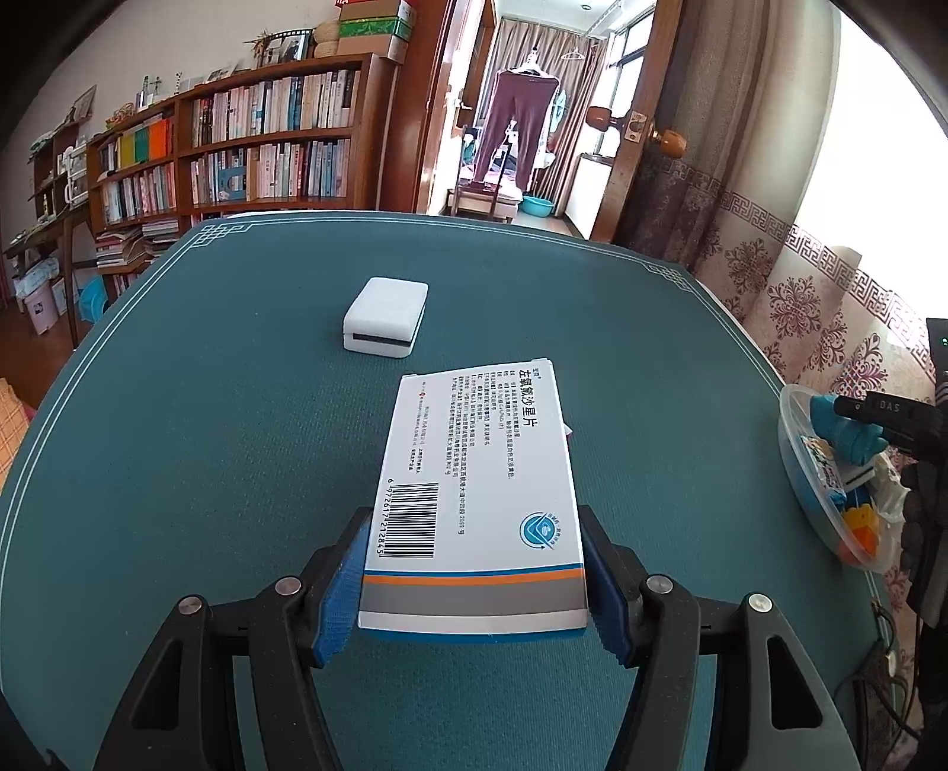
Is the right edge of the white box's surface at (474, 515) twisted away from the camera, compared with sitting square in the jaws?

no

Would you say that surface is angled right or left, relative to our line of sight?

left

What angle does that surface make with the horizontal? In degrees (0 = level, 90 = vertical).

21 deg

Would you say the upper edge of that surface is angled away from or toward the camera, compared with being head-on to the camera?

away from the camera

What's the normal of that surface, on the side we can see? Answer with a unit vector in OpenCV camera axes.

(-0.18, -0.70, -0.69)

